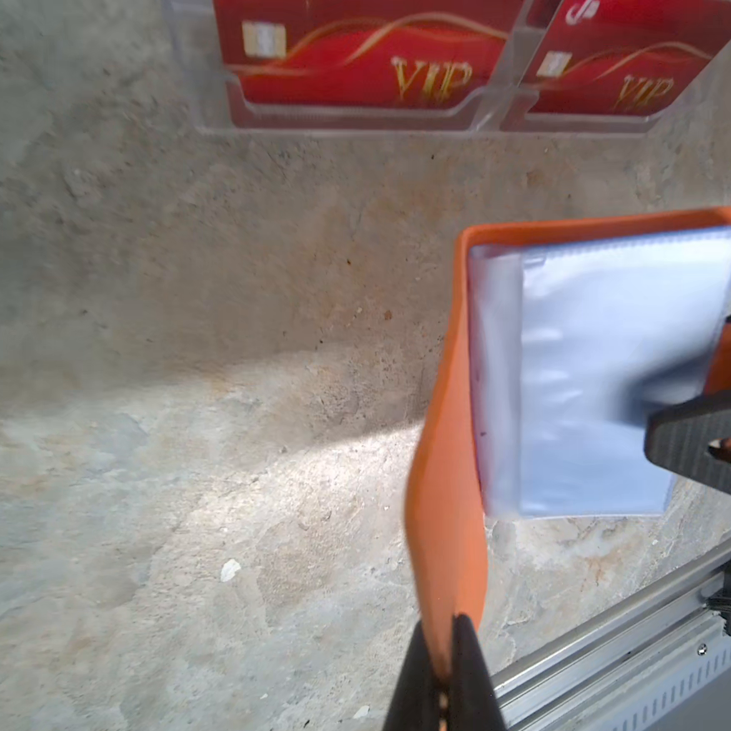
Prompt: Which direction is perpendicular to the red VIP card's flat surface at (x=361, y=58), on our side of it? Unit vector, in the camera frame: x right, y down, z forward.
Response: x=0.26, y=0.93, z=-0.27

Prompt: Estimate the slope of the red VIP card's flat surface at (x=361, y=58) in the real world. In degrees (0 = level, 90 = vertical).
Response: 60 degrees

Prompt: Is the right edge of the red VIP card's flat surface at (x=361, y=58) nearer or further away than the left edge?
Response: further away

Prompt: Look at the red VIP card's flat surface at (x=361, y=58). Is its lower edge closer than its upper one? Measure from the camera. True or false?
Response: false

